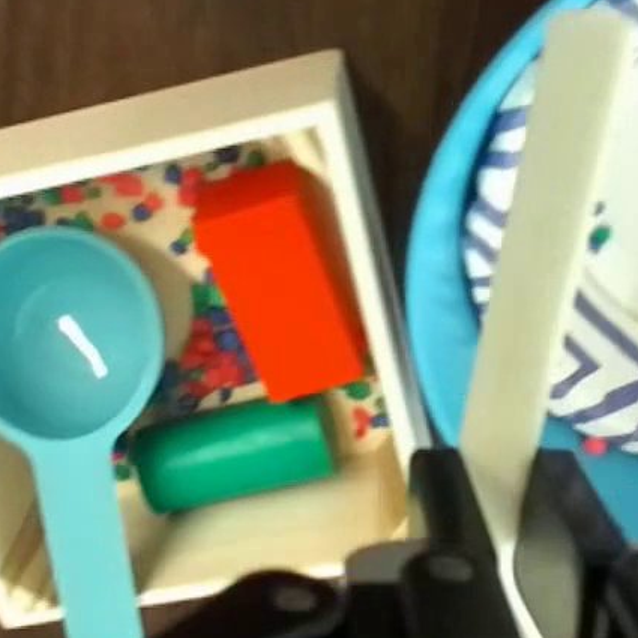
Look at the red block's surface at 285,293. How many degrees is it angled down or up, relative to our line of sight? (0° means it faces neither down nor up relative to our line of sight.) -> 27° down
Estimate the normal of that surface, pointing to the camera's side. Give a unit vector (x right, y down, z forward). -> x=-0.05, y=0.47, z=-0.88
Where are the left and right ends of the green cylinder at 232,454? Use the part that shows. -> 133,475 and 330,434
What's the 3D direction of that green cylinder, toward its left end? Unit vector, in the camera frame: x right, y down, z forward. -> x=-0.96, y=0.22, z=0.18
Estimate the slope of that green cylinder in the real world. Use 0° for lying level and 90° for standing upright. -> 1°
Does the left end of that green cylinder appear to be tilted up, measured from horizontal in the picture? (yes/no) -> No
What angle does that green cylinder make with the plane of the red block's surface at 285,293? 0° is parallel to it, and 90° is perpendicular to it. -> 0°
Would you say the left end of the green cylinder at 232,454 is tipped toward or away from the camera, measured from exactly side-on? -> Away
